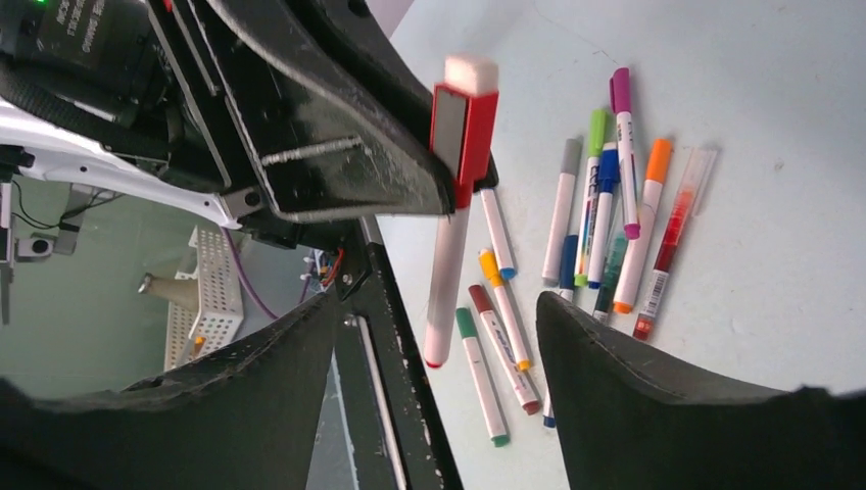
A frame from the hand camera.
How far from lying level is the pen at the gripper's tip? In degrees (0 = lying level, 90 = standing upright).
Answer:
31°
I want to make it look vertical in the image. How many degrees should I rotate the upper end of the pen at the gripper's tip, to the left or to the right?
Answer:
turn it 8° left
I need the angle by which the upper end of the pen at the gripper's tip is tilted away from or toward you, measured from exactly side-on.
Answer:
39° toward
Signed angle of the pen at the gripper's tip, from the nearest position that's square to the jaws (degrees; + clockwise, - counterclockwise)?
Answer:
6
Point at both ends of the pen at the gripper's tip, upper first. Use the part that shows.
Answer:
column 476, row 56 and column 433, row 368
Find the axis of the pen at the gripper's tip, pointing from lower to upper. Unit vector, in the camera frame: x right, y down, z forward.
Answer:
(0.08, -0.78, -0.62)
